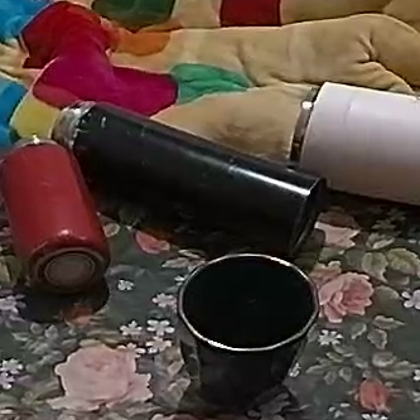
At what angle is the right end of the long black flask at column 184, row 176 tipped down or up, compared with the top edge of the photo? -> 21° down
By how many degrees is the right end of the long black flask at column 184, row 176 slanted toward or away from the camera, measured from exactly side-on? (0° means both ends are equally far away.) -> 23° toward the camera
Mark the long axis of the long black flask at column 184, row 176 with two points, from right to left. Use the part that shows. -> column 315, row 222 and column 55, row 121
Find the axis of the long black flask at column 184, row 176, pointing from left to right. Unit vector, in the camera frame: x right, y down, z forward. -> (0.87, 0.37, -0.34)
